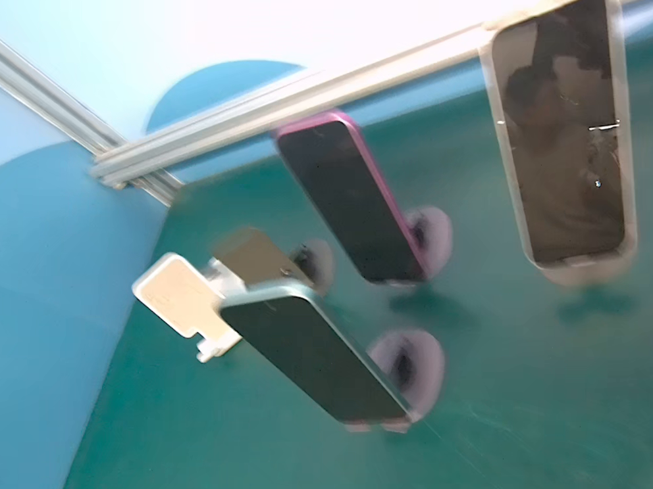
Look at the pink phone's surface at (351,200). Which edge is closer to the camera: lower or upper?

Upper

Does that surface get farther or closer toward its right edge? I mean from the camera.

Closer

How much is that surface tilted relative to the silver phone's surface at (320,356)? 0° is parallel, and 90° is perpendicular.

8 deg

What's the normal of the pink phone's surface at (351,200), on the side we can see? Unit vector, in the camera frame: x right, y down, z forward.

[-0.40, 0.70, -0.59]

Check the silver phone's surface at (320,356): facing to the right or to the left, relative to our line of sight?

Left

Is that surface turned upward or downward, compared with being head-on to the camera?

Down

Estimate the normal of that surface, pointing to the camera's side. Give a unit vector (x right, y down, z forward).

[-0.28, 0.70, -0.66]

